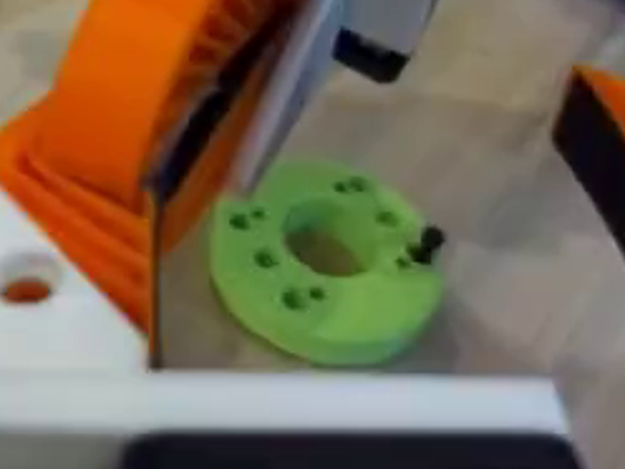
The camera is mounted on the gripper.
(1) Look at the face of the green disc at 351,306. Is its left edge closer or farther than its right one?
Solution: closer
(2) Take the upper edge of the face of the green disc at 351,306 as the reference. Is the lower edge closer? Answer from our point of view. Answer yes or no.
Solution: yes
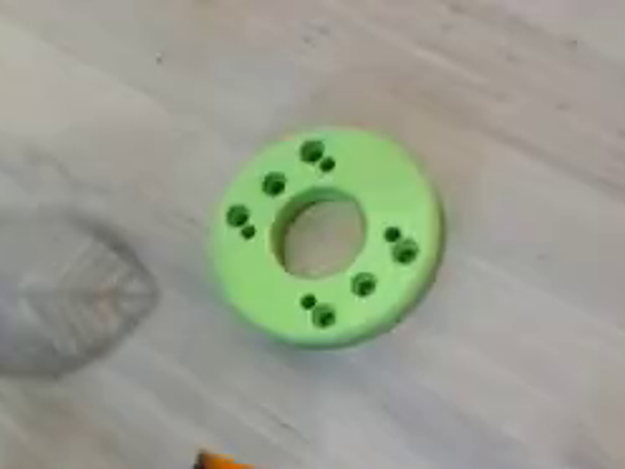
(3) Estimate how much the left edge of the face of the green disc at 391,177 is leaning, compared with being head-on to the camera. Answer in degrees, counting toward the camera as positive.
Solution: -5
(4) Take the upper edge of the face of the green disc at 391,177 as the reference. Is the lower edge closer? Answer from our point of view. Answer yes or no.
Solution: yes
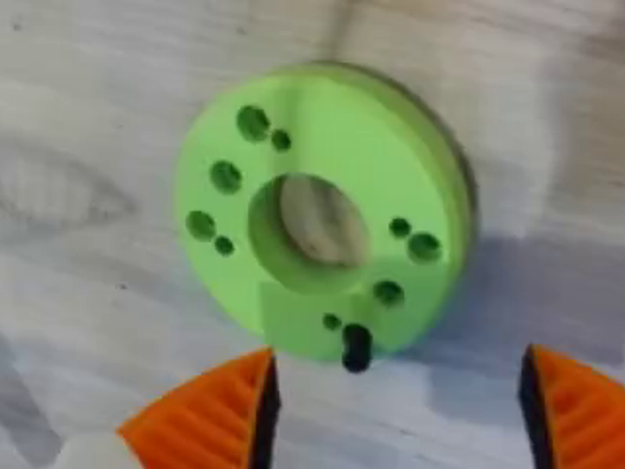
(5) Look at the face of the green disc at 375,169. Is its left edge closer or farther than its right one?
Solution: farther
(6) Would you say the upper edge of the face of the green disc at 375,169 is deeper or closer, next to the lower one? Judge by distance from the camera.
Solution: closer
